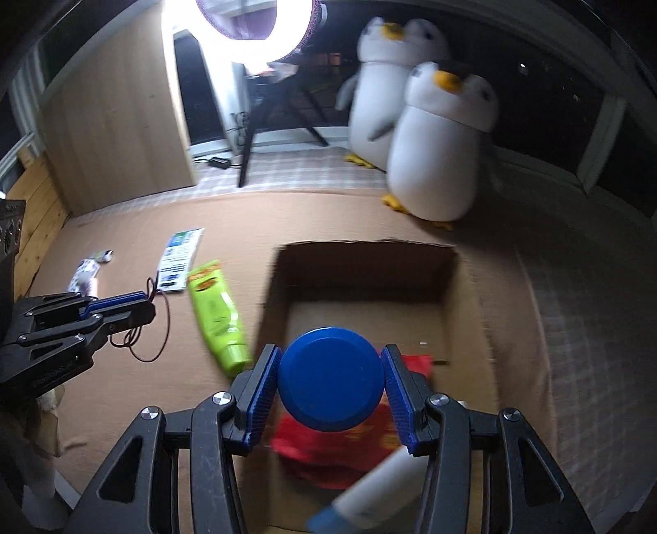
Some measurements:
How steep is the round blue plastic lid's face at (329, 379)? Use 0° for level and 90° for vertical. 15 degrees
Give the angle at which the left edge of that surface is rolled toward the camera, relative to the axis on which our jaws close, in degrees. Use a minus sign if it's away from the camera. -1
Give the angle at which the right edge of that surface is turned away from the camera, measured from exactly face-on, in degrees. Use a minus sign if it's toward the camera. 0
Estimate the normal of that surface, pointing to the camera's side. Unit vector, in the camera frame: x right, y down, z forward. x=-0.01, y=-0.39, z=-0.92
